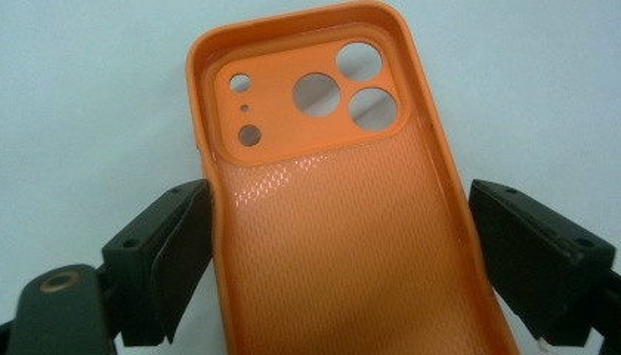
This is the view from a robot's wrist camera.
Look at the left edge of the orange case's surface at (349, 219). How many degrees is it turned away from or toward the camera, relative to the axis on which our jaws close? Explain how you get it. Normal (right, down, forward): (0.00, -0.26, -0.96)
Line between the fingertips: (1.00, 0.01, 0.01)
Result: 1 deg away from the camera.
